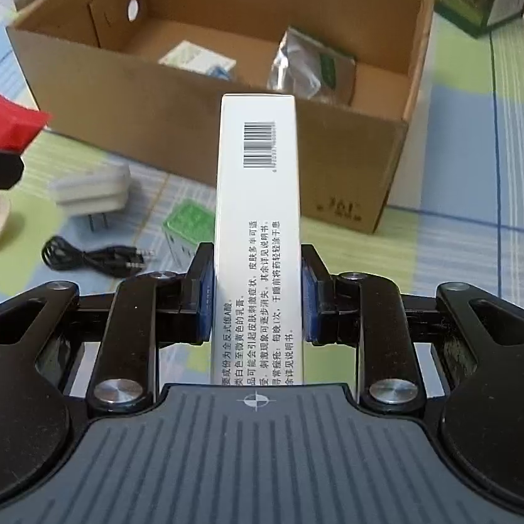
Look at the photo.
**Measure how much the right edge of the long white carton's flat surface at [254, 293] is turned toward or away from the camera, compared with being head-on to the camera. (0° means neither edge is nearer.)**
0 degrees.

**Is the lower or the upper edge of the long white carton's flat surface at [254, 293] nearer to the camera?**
Lower.

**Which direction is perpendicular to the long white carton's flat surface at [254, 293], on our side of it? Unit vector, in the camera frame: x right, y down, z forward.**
(0.02, -0.31, -0.95)

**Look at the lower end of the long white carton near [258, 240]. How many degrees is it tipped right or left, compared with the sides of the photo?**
Right by 1 degree.

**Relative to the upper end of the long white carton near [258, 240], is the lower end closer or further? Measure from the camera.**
Closer.

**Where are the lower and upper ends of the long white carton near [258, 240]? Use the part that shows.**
[261, 385] and [254, 94]

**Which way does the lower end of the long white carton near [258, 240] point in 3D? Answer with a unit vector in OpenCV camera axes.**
(0.02, 0.96, -0.29)

